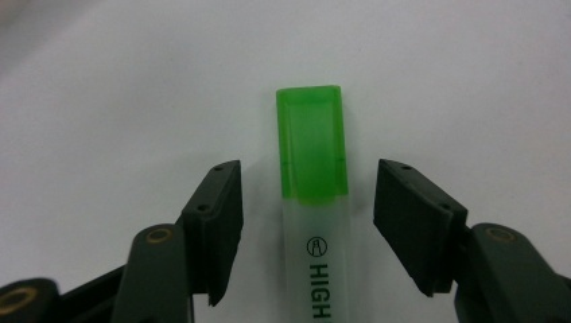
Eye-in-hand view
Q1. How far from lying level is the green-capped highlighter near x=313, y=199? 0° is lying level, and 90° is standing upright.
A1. 0°

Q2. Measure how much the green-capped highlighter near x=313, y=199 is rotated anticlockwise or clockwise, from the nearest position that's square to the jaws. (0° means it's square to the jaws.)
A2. anticlockwise by 3°

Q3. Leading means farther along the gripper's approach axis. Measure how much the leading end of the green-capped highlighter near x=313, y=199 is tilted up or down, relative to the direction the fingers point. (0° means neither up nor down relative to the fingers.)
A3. up by 72°

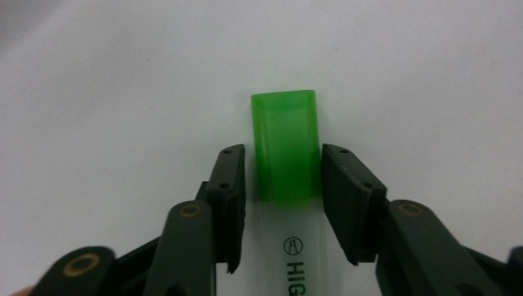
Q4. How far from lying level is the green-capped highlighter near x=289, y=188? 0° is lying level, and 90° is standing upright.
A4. 4°

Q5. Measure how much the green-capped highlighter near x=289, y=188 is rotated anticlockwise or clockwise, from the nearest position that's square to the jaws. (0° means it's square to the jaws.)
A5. anticlockwise by 4°

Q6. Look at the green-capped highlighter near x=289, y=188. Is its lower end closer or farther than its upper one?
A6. farther

